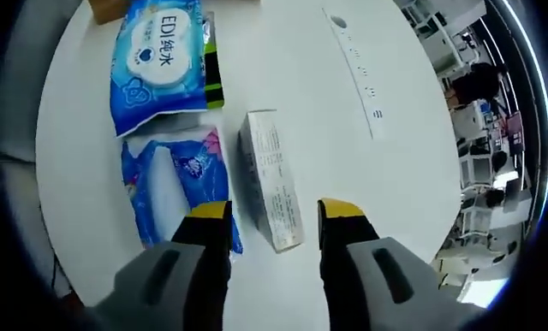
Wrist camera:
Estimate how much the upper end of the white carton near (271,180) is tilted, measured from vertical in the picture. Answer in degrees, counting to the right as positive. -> -15
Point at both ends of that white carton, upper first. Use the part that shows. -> (253,111) and (290,248)
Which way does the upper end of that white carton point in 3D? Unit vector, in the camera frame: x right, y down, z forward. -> (-0.25, -0.97, -0.01)
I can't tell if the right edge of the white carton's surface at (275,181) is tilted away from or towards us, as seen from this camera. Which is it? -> away from us
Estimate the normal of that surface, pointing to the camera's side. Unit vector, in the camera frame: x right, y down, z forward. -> (0.34, -0.06, -0.94)
